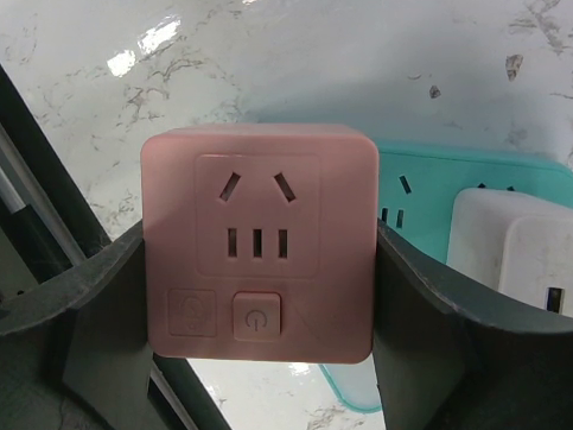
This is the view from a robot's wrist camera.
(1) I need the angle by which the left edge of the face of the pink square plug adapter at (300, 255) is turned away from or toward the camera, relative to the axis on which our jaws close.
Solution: 2° away from the camera.
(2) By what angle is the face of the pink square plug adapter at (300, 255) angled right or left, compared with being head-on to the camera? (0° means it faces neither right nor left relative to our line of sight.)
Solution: 2° right.
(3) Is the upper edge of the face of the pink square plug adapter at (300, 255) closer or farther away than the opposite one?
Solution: Closer.
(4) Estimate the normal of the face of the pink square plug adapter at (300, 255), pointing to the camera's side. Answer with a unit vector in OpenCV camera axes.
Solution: [0.01, 0.19, -0.98]
